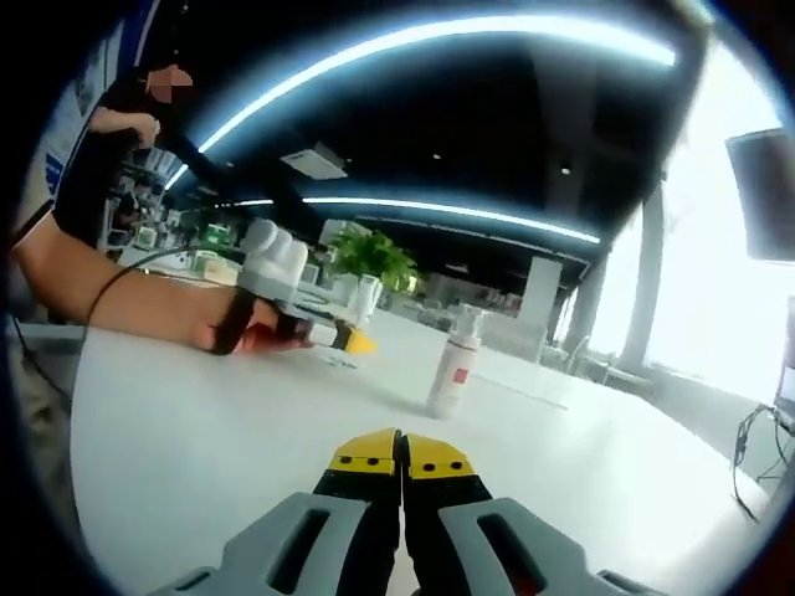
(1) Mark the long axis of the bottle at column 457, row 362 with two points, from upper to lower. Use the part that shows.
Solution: column 474, row 306 and column 437, row 417
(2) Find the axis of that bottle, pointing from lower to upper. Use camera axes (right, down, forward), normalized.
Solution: [0.30, -0.96, 0.03]
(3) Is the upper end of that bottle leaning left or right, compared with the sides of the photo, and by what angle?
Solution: Right by 18°
